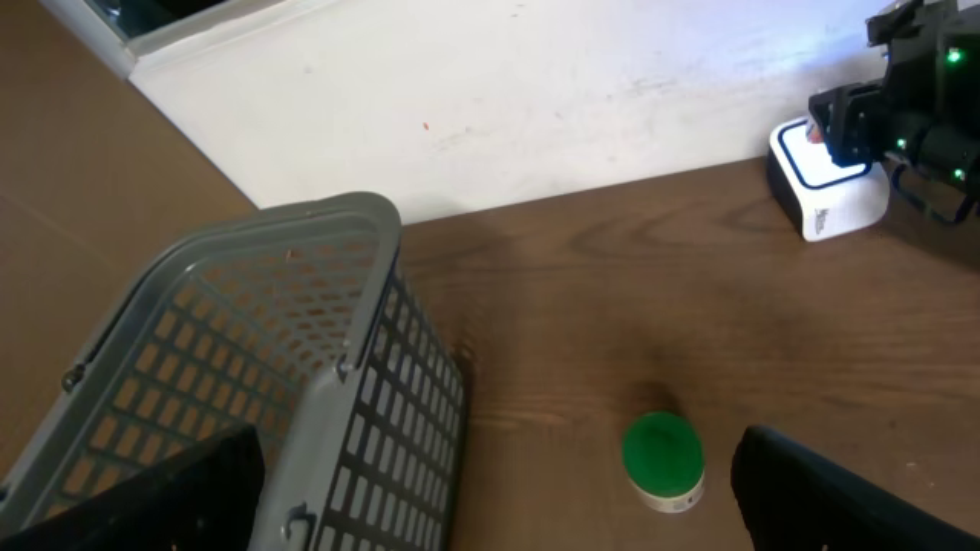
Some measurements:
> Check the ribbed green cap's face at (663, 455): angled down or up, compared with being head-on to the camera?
Up
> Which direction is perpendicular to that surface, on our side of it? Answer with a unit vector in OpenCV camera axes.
(-0.30, -0.57, -0.77)
